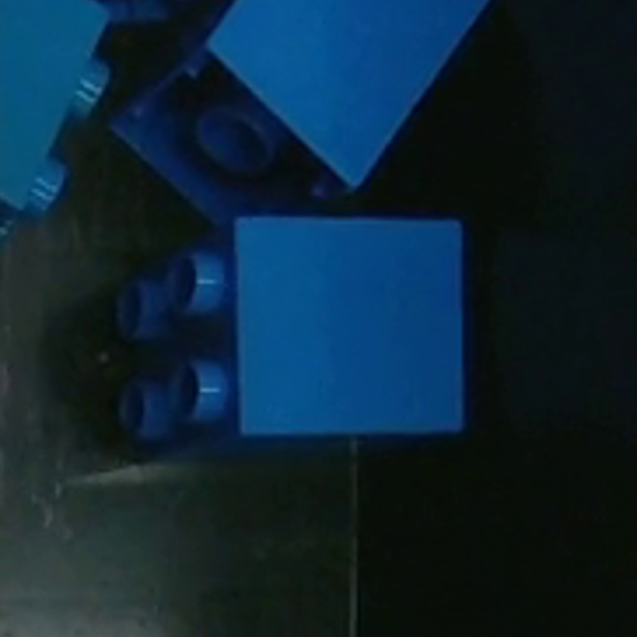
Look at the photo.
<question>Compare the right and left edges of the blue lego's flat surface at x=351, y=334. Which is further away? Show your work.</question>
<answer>Normal (right, down, forward): x=0.55, y=-0.22, z=-0.81
Result: the right edge</answer>
